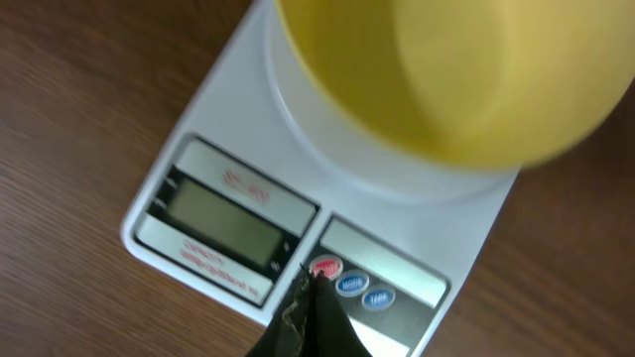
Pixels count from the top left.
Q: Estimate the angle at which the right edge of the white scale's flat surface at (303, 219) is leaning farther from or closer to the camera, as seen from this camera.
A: Farther by 1 deg
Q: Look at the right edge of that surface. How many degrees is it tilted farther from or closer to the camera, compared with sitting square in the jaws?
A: Farther by 4 deg
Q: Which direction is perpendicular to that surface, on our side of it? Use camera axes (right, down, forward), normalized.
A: x=0.07, y=0.04, z=-1.00
